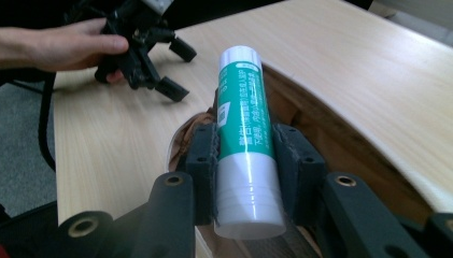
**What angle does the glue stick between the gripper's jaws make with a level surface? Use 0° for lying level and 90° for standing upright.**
5°.

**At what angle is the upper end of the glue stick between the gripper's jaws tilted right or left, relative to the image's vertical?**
2° left.

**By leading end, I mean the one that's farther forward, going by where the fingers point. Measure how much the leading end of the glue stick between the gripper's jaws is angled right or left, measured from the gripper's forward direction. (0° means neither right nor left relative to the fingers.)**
1° right.

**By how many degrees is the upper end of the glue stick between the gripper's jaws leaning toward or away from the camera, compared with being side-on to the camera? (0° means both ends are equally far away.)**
39° away.

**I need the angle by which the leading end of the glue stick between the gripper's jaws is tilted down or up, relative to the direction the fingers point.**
37° up.

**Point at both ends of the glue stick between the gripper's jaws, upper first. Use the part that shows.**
column 241, row 45 and column 248, row 239

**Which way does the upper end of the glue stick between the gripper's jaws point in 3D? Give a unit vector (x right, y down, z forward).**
[0.01, -0.82, 0.58]

